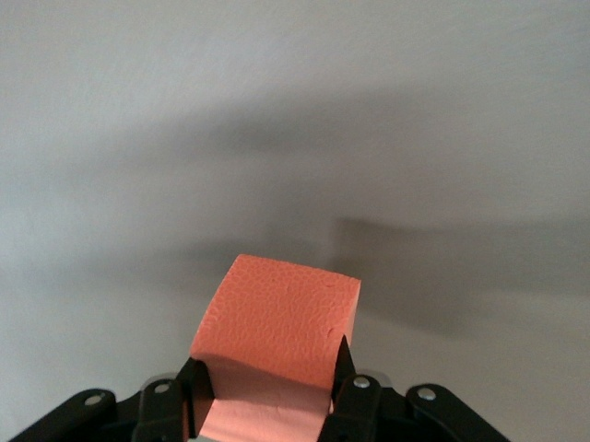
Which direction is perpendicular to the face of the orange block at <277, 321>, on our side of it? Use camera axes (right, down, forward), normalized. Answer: [0.01, -0.79, -0.62]
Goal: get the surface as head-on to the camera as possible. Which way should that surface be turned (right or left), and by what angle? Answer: Turn it 2° right.
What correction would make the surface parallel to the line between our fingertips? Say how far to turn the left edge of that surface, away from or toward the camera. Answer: Turn it 1° away from the camera.
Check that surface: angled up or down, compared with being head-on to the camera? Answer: Up.
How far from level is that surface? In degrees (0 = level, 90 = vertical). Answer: 77°.
